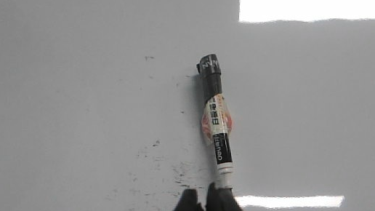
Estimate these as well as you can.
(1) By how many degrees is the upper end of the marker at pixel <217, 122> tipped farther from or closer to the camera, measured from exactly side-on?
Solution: Farther by 14°.
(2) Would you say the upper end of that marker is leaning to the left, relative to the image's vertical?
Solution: Yes.
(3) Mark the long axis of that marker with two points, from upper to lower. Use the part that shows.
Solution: <207, 54> and <227, 188>
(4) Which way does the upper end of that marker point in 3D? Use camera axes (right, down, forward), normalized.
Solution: [-0.13, -0.95, 0.30]
